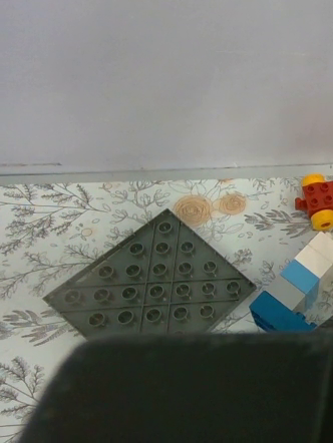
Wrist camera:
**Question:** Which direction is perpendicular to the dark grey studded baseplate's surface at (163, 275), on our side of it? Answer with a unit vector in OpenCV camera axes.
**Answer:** [-0.24, -0.44, -0.87]

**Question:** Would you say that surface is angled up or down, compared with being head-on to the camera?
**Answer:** Up.

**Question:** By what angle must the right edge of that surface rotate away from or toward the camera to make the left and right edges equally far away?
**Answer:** Turn it away from the camera by 15 deg.

